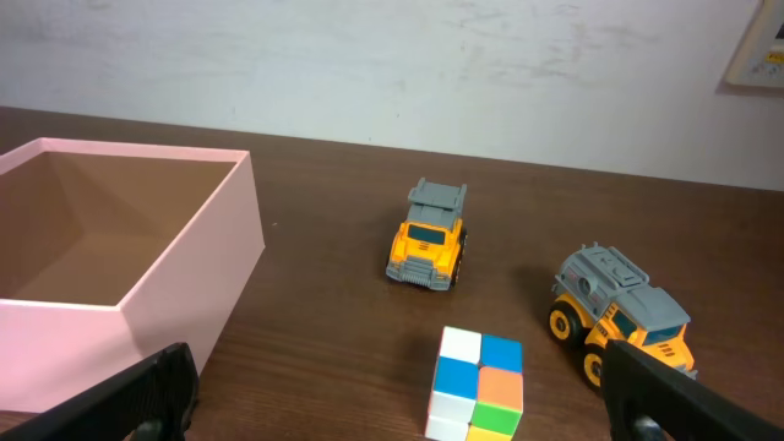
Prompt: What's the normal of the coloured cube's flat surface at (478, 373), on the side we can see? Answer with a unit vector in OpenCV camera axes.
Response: x=0.06, y=-0.83, z=-0.55

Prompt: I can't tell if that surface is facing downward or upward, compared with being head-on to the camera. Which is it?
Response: up

